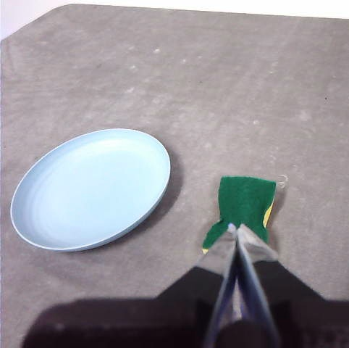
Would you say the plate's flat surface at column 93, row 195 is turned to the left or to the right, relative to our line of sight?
Left.
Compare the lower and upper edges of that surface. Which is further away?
Upper.
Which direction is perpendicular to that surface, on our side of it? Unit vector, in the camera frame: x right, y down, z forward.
x=-0.23, y=-0.65, z=-0.73
